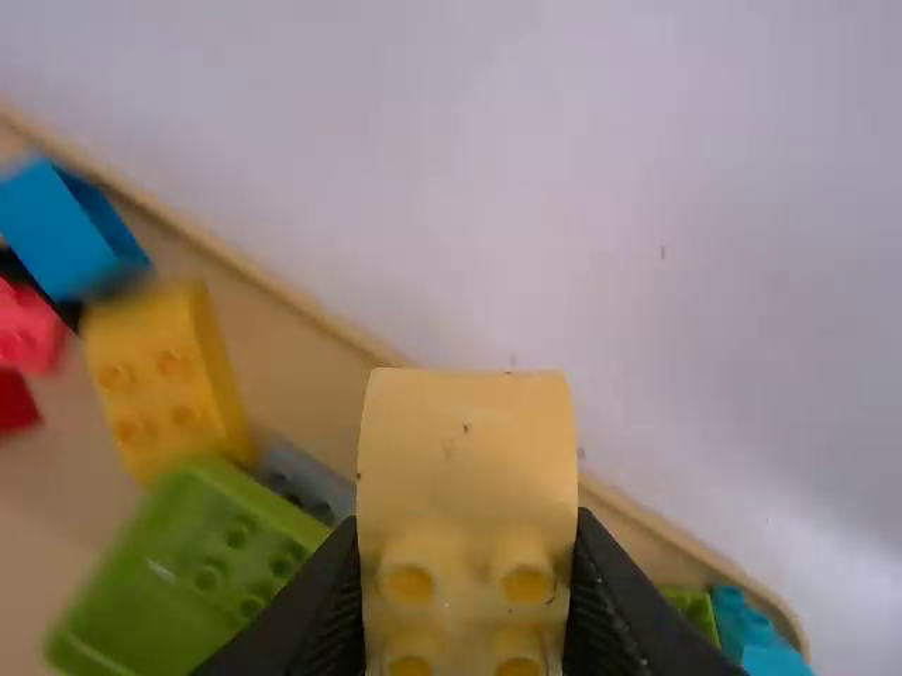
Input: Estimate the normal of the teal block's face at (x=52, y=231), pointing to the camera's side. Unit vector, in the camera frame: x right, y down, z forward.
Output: (0.10, 0.04, -0.99)
